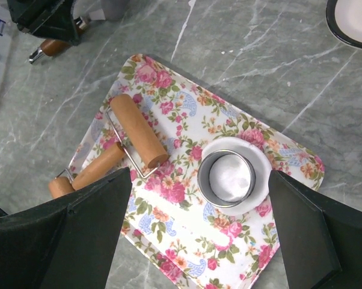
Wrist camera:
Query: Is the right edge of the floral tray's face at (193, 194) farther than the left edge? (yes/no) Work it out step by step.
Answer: Normal (right, down, forward): (-0.44, -0.10, -0.89)
Result: No
